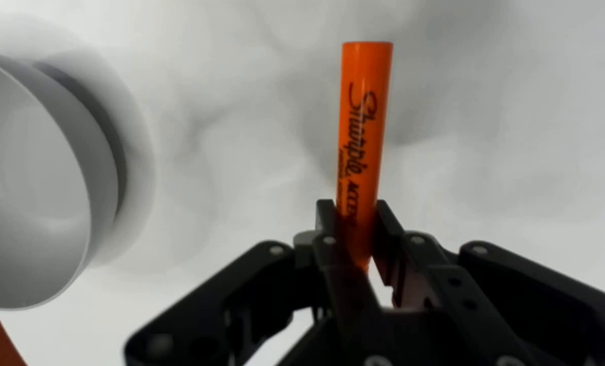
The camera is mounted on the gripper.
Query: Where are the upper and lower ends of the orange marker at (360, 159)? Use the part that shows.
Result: (367, 42) and (354, 271)
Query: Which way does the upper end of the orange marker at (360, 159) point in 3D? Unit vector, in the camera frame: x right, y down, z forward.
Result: [0.00, -0.93, -0.37]
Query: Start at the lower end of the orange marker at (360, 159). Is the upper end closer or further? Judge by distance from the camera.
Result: closer
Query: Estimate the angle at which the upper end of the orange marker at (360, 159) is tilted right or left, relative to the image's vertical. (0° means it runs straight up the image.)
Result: 3° right
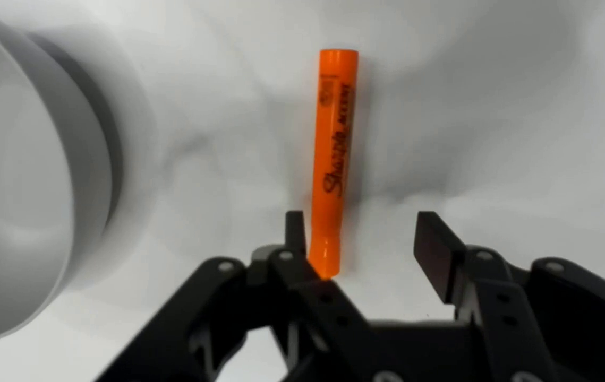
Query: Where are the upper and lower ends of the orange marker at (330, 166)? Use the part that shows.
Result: (339, 49) and (323, 279)
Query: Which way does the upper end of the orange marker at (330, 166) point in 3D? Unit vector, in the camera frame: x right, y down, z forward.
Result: [0.05, -0.97, -0.25]
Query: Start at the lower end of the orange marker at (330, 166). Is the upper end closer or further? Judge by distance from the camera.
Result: closer
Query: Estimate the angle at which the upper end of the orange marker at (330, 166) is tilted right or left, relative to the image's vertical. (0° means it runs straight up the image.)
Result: 4° right
